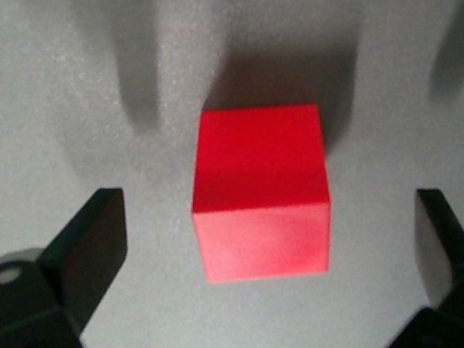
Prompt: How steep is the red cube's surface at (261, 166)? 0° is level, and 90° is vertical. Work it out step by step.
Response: Normal (right, down, forward): (-0.11, -0.65, -0.75)
Up: (-0.02, 0.78, -0.63)
Result: 88°.

